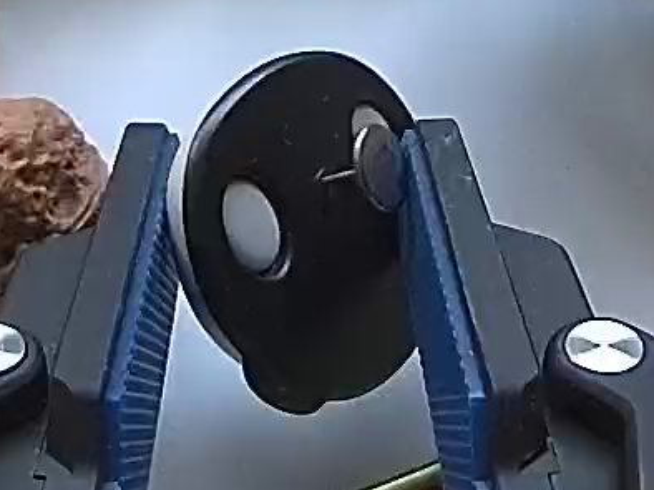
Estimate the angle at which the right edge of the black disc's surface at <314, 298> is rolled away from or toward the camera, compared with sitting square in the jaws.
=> 26 degrees away
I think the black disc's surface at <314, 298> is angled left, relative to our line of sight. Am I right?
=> no
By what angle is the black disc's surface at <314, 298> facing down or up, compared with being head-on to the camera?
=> 7 degrees down
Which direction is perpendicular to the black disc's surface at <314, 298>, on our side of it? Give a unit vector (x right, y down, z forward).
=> x=0.49, y=0.06, z=-0.87
